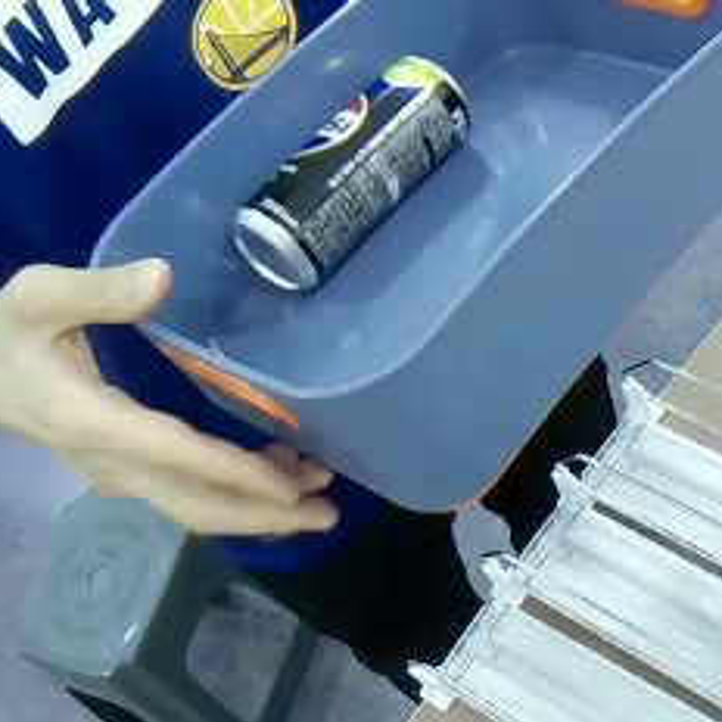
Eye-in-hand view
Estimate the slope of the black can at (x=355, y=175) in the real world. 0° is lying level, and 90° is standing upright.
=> 1 degree
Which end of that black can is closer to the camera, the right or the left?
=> left
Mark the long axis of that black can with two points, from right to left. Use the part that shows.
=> (x=456, y=82) and (x=260, y=273)
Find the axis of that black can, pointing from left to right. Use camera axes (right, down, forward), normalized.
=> [0.64, -0.73, 0.26]
